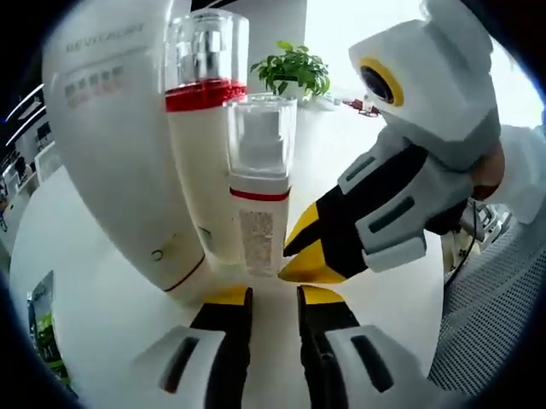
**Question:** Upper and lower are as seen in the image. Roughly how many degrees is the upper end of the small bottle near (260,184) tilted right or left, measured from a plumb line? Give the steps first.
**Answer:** Ends: upper (259,94); lower (264,276)
Axis, lower to upper (right, down, forward): x=0.01, y=-0.80, z=-0.60
Up: x=0.04, y=-0.76, z=-0.64
Result: left by 2°

